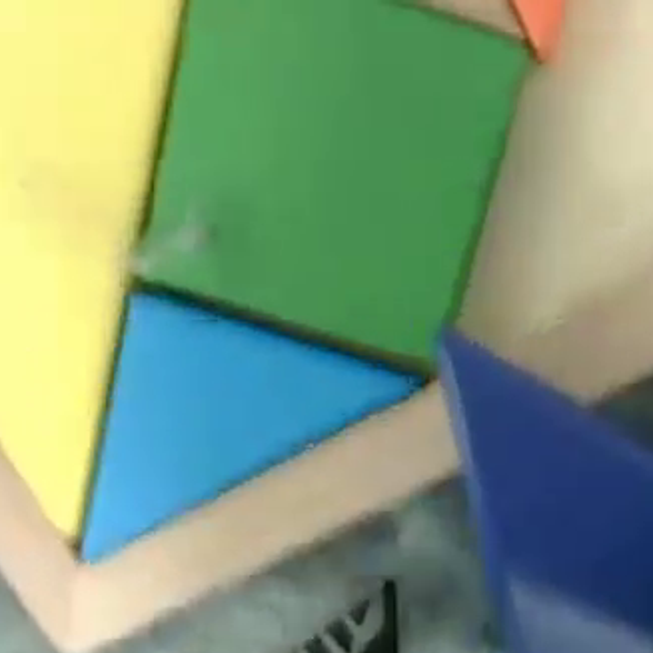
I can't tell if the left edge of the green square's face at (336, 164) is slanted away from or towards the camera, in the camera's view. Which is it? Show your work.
Normal (right, down, forward): x=-0.20, y=0.12, z=-0.97
Result: away
